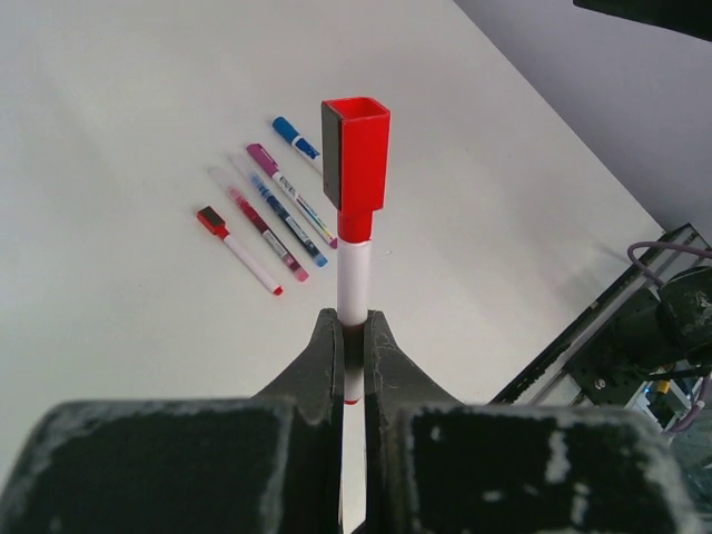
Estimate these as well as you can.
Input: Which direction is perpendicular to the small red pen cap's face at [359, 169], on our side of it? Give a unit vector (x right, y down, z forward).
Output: [0.40, 0.59, -0.70]
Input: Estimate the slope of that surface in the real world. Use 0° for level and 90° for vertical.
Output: 63°
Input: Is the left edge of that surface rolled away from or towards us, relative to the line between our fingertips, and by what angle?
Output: 24° towards us
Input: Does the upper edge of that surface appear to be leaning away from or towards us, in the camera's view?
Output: Towards us
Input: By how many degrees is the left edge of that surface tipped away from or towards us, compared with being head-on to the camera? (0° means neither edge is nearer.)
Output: 27° towards us
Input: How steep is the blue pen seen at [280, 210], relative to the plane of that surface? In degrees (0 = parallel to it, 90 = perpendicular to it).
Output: 56°
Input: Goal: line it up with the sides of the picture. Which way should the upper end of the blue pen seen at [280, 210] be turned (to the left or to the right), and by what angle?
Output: Turn it 39° to the right
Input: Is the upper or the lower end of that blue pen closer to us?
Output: The lower end
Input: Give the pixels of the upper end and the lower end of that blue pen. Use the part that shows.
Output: [232, 152] and [325, 265]
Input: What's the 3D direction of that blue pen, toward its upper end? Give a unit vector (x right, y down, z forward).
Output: [-0.63, -0.75, 0.19]
